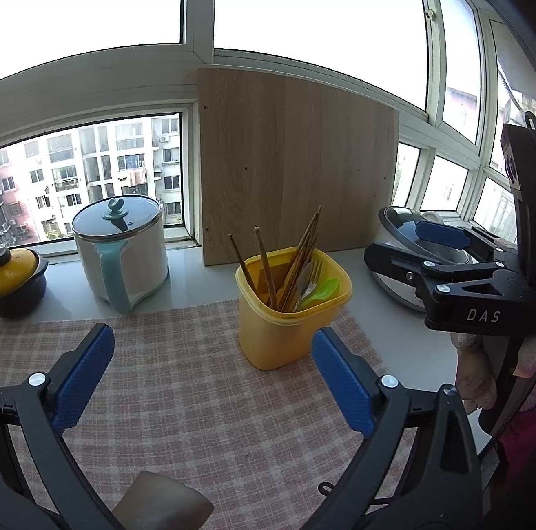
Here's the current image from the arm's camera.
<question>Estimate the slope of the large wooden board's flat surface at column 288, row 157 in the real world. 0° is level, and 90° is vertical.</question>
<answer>81 degrees</answer>
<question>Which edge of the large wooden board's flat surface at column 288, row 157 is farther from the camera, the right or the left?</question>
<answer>right</answer>
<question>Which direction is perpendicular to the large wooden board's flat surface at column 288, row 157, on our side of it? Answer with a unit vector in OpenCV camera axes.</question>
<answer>[0.39, 0.47, -0.79]</answer>
